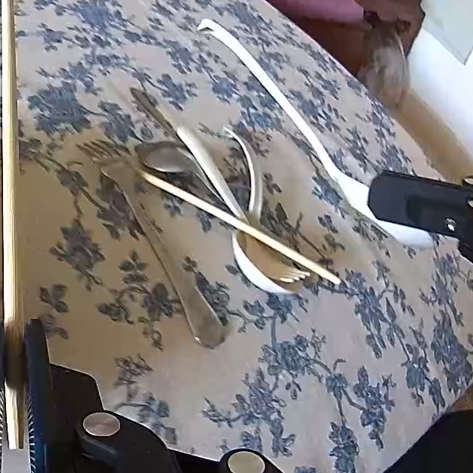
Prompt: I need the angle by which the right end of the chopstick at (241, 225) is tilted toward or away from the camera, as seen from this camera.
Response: Toward the camera by 6°

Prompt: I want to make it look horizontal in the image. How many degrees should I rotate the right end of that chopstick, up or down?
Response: Turn it up by 29°

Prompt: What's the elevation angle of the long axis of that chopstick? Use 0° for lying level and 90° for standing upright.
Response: 8°

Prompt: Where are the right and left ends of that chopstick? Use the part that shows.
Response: (341, 283) and (137, 171)

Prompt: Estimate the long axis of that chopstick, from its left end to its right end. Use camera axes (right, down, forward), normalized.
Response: x=0.88, y=0.47, z=-0.10

